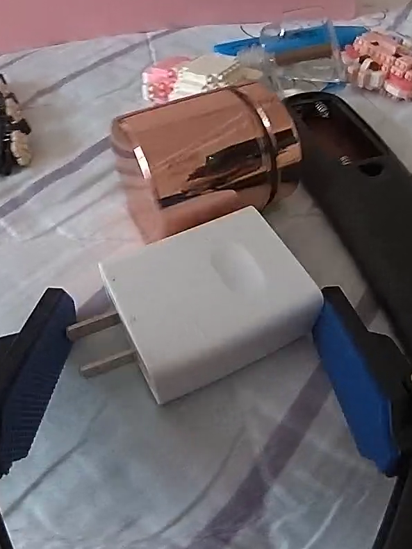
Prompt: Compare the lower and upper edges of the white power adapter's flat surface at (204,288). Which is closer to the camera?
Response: the lower edge

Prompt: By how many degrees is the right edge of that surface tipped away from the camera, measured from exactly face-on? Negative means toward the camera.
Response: 1

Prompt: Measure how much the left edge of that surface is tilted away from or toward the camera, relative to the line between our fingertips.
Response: 1° away from the camera

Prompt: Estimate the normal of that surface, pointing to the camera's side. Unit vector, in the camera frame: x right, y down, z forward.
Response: x=0.02, y=-0.53, z=-0.85

